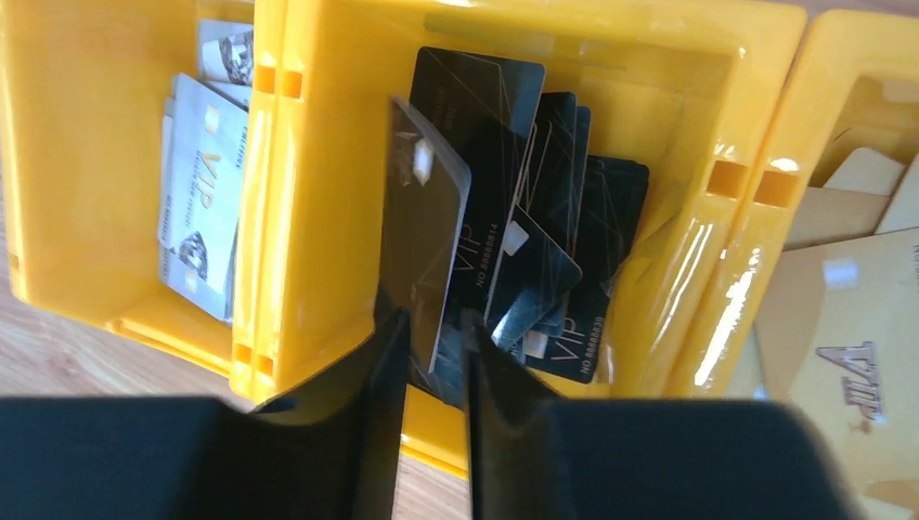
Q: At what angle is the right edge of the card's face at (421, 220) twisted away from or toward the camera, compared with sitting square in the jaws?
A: toward by 38°
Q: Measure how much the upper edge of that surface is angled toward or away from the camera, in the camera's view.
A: toward by 13°
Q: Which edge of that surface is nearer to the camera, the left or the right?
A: right
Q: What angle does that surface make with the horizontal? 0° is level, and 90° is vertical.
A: 20°
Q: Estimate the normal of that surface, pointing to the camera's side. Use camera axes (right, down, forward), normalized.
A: (-0.62, 0.23, -0.75)
